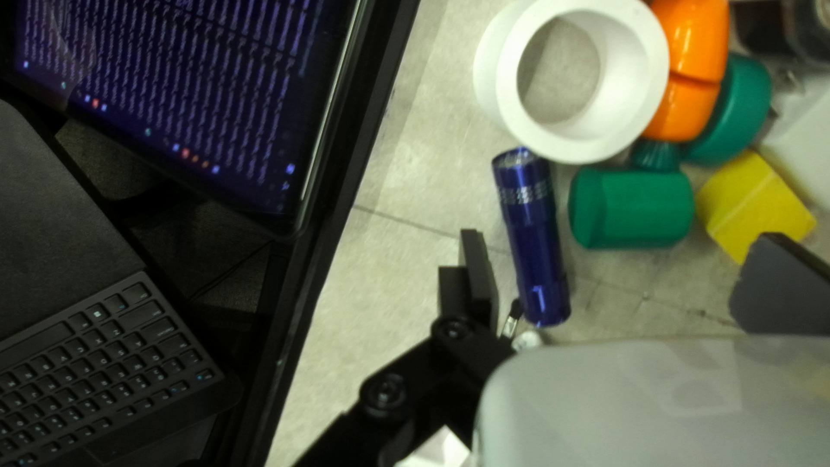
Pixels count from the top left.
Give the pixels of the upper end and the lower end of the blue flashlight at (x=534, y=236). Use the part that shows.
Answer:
(x=518, y=147) and (x=549, y=327)
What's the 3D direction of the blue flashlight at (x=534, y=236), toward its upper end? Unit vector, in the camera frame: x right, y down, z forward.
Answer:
[-0.26, -0.87, -0.41]
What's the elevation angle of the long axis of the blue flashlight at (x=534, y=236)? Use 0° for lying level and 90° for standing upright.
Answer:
2 deg
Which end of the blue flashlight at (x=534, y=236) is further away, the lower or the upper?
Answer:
the lower end
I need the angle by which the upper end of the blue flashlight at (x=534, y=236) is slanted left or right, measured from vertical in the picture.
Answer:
left by 10 deg
